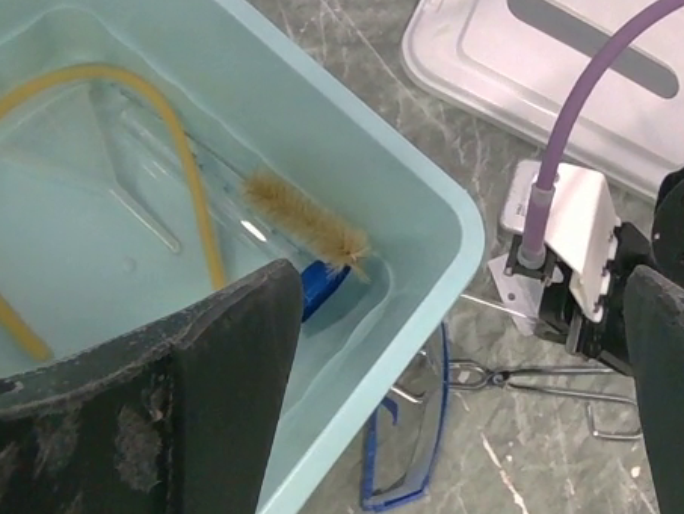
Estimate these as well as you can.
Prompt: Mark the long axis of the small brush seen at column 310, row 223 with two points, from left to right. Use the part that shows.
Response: column 247, row 178 and column 370, row 267

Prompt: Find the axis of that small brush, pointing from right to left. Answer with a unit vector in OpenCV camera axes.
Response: (-0.75, -0.56, 0.35)

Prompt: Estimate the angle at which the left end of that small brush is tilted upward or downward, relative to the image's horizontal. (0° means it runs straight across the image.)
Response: 36° up

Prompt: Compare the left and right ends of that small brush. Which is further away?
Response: Left

